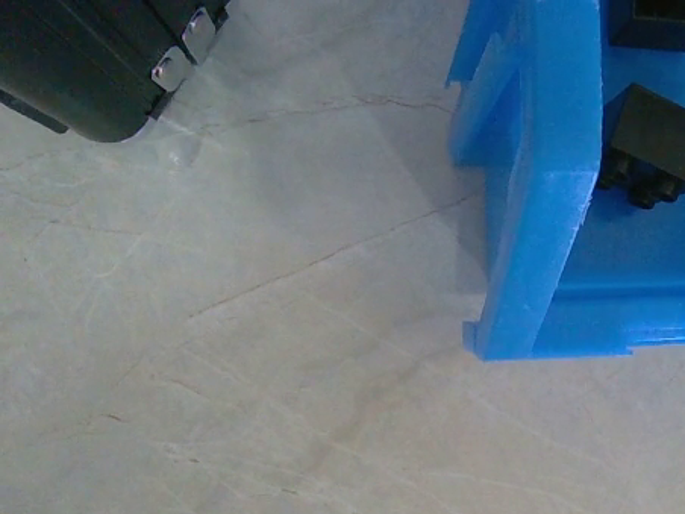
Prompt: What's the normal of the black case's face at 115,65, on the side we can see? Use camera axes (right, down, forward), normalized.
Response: [0.79, 0.60, -0.10]

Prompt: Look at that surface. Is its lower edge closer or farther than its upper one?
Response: Farther

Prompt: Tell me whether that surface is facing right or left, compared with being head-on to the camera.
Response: Right

